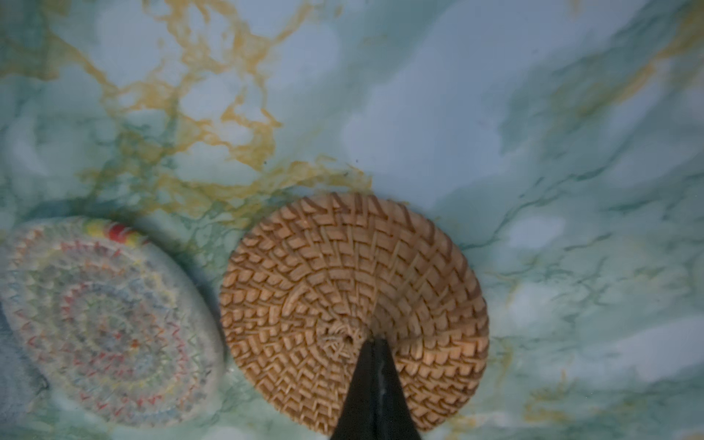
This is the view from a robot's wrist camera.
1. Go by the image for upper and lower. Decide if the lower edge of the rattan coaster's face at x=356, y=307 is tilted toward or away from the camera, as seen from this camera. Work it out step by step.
Normal (right, down, forward): x=-0.18, y=0.27, z=-0.95
Result: Away from the camera
